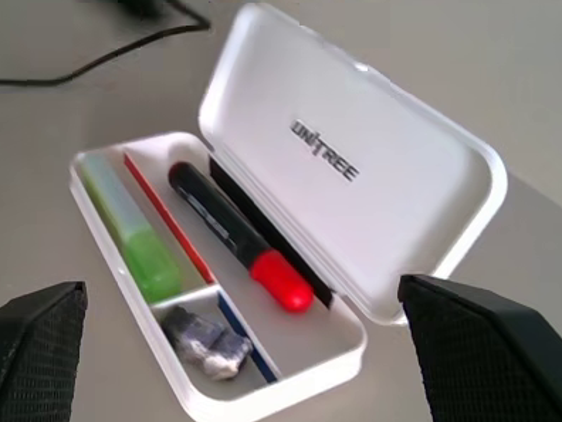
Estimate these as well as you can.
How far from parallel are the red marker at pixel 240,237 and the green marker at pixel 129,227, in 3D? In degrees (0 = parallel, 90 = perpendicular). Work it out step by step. Ends: lower 307,308; upper 172,166
Axis, upper to lower (right, down, forward): [0.59, 0.55, -0.58]
Other ends: upper 86,156; lower 170,297
Other axis, lower to upper: [-0.53, -0.58, 0.62]
Result: 4 deg
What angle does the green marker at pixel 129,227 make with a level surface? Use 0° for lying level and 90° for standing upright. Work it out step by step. Ends: upper 86,156; lower 170,297
Axis, lower to upper (right, down, forward): [-0.53, -0.58, 0.62]
Up: [0.11, -0.78, -0.61]
Result: 1 deg
